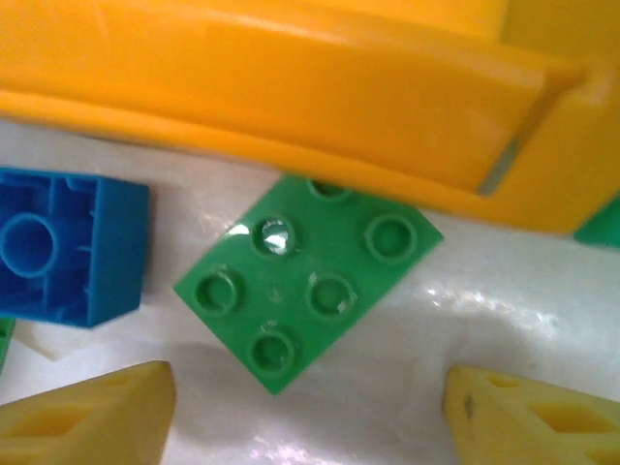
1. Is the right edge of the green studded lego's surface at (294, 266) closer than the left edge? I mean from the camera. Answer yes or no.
yes
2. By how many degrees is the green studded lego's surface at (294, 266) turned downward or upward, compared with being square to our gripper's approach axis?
23° upward
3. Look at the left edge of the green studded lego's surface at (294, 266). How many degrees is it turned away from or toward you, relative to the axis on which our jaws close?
8° away from me
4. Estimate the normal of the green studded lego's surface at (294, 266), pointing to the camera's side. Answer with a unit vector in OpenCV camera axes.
[-0.13, 0.05, -0.99]
